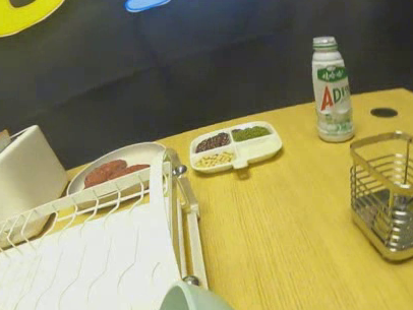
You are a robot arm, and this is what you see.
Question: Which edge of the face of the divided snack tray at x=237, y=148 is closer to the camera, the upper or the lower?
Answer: the lower edge

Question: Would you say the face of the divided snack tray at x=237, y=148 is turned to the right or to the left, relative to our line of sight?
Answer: to the left

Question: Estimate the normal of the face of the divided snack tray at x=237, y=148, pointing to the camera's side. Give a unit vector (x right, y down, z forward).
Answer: [-0.30, -0.84, -0.44]

